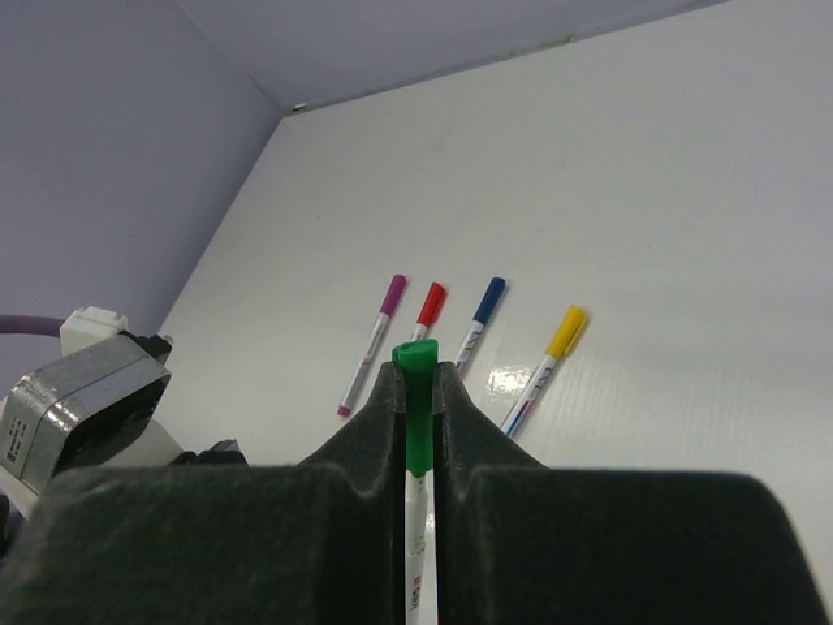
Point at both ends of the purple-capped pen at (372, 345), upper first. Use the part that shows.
(401, 275) and (343, 416)
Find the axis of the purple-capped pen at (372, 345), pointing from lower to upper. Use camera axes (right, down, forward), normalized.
x=0.35, y=-0.89, z=0.29
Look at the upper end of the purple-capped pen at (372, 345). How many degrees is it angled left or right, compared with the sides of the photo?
22° right
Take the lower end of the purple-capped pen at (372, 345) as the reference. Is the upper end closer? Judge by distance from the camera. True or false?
false
